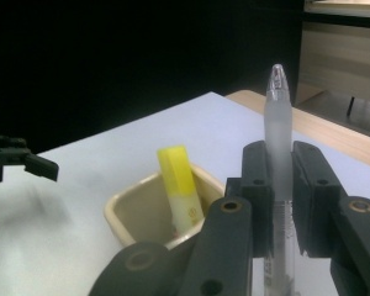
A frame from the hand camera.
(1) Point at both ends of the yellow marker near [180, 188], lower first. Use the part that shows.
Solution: [191, 230] and [170, 147]
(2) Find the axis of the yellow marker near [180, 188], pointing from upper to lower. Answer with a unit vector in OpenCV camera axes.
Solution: (0.23, 0.97, -0.01)
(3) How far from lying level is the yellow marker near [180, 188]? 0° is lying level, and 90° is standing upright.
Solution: 58 deg
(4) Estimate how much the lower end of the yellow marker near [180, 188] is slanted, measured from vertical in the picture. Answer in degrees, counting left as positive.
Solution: -14
